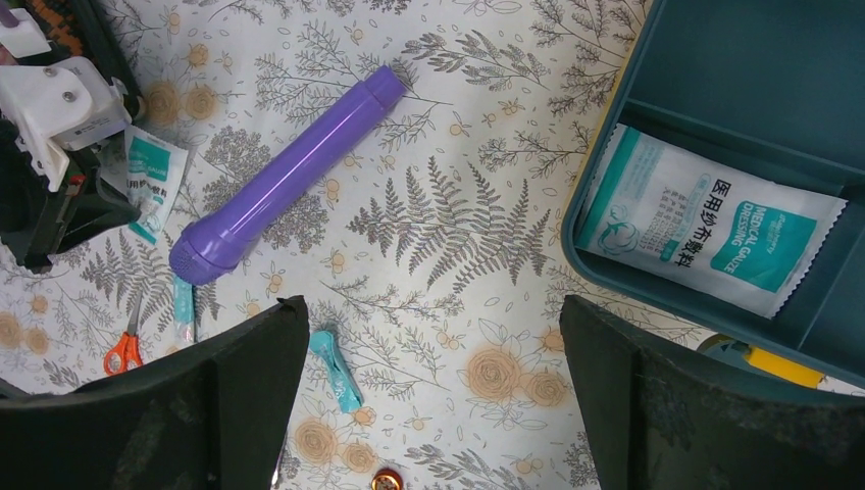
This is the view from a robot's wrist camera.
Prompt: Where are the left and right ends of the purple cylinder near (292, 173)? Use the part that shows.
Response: (180, 277) and (397, 77)

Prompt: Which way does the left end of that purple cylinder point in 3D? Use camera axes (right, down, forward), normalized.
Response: (-0.77, 0.62, 0.18)

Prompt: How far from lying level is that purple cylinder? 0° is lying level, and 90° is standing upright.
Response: 4 deg

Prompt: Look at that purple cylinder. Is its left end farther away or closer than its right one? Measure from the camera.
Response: farther away

